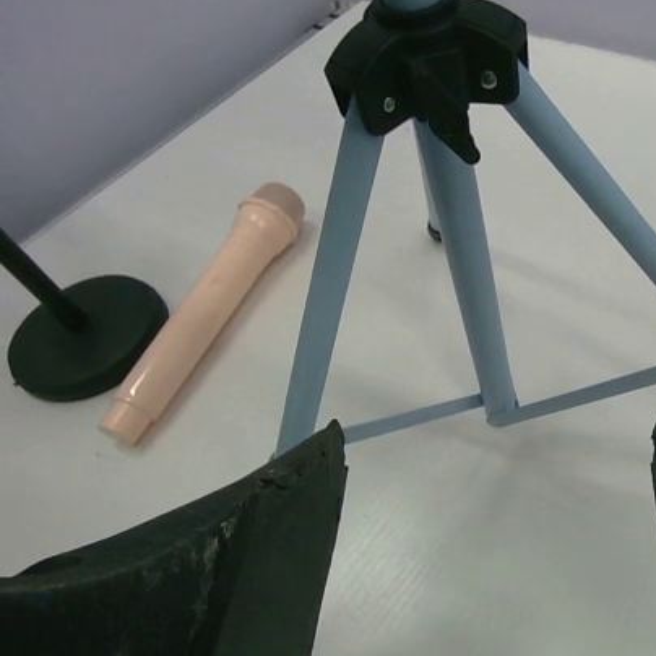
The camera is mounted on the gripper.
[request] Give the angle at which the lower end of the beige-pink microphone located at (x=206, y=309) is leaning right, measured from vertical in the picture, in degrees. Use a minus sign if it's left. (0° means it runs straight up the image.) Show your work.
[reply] Ends: lower (x=115, y=439); upper (x=290, y=188)
Result: -35
